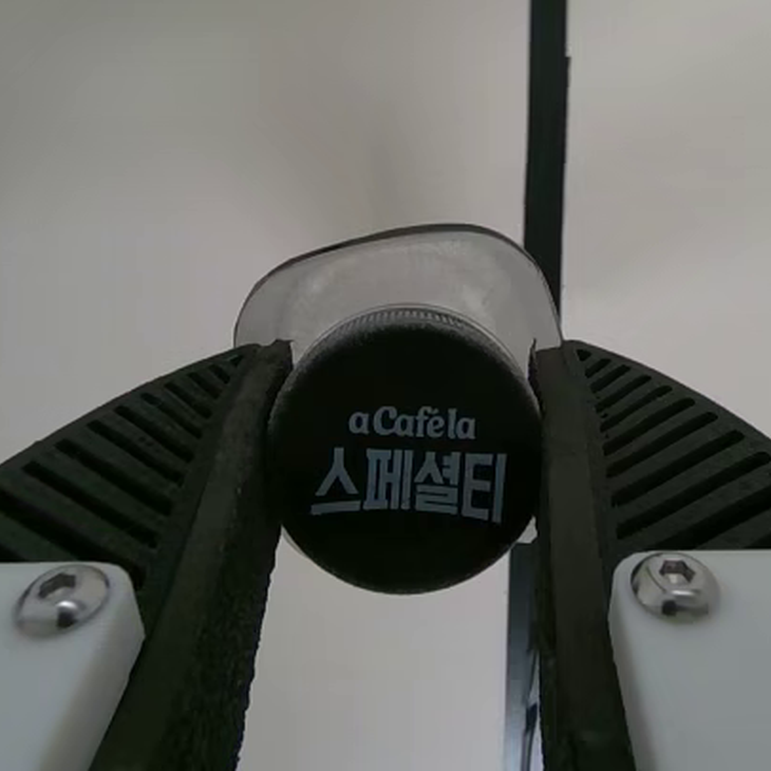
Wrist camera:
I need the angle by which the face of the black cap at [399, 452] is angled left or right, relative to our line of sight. 5° left
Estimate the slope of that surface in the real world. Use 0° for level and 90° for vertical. 10°
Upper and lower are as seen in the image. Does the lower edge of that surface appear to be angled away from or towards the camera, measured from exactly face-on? Away from the camera
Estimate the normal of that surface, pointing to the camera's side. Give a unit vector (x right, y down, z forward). x=-0.11, y=0.23, z=-0.97
